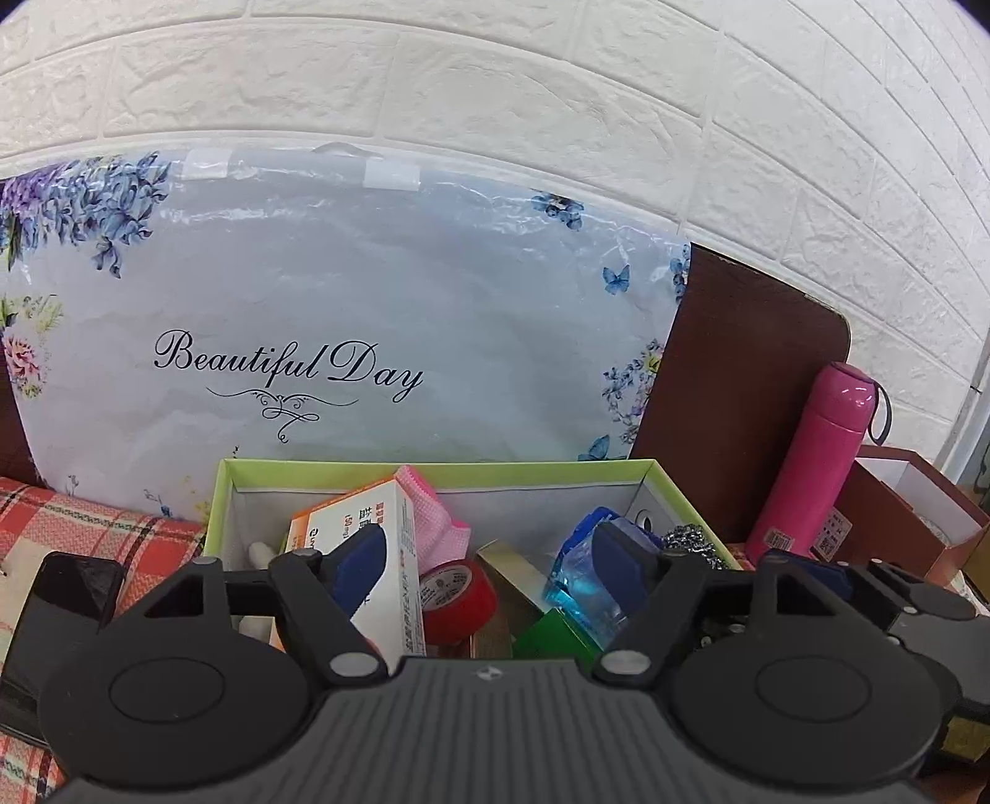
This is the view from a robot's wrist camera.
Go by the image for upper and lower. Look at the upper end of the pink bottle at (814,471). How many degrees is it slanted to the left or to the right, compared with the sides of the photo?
25° right.
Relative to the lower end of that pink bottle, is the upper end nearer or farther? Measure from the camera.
Nearer.
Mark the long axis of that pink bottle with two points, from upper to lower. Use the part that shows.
(855,368) and (762,569)
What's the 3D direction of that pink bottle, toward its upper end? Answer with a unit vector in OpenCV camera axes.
(0.18, -0.91, -0.36)
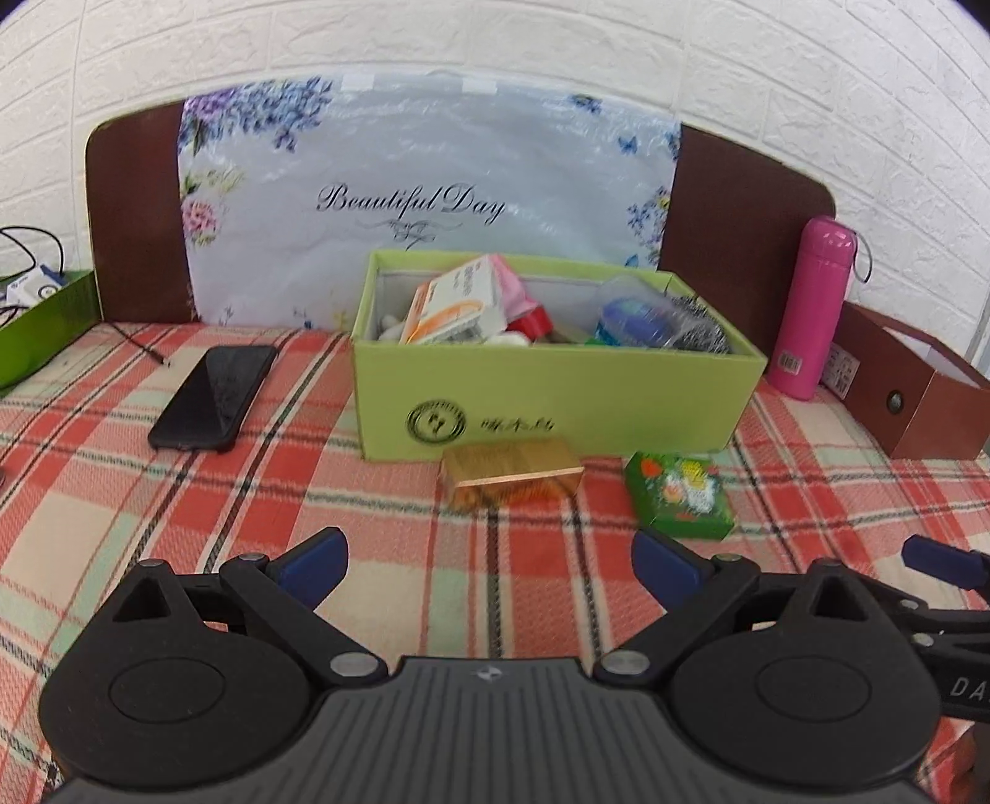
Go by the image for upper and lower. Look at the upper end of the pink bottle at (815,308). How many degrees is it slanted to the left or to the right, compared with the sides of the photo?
15° right.
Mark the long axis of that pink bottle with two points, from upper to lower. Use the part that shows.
(834,219) and (788,395)
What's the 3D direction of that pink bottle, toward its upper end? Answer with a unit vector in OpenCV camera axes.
(0.08, -0.88, -0.46)
